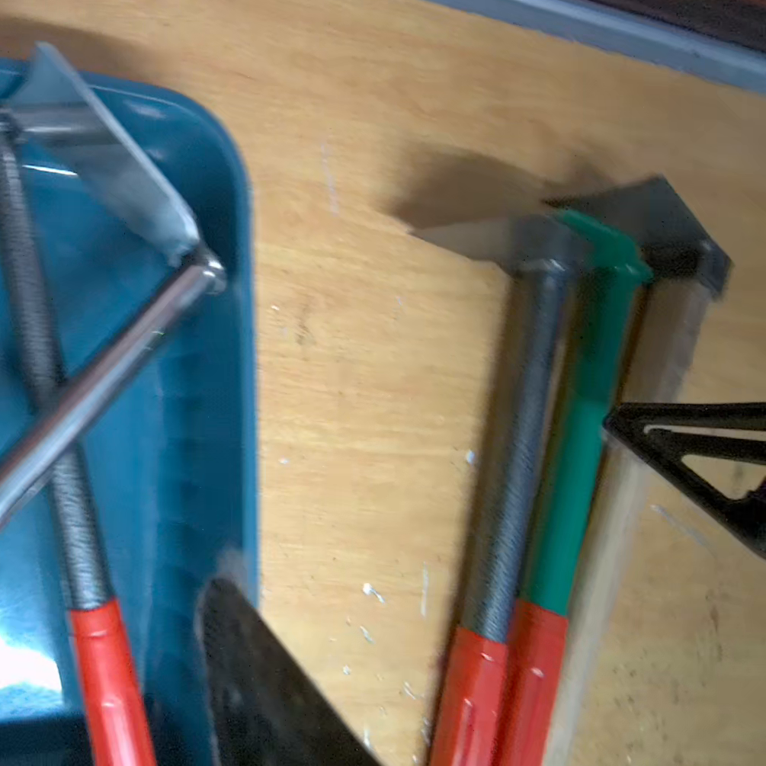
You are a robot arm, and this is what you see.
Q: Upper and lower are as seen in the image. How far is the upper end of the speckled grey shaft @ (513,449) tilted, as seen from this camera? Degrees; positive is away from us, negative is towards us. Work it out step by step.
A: Ends: upper (539,266); lower (485,638)
Axis, lower to upper (right, down, forward): [0.18, -0.98, 0.12]
Result: 4
